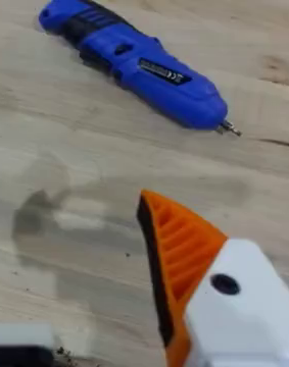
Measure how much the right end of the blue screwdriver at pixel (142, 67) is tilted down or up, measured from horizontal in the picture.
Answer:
35° down
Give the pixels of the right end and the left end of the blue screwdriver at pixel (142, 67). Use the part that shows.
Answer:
(240, 134) and (46, 1)
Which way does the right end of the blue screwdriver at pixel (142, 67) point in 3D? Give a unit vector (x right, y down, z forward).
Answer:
(0.79, 0.60, 0.13)
